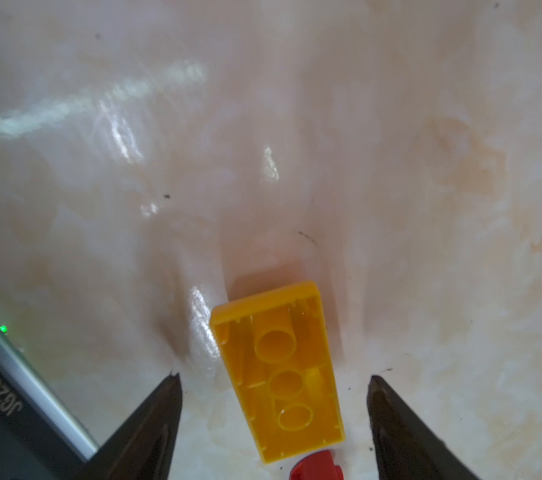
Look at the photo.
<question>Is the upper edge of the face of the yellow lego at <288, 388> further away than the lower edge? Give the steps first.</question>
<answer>Normal (right, down, forward): x=0.14, y=0.37, z=-0.92
Result: no</answer>
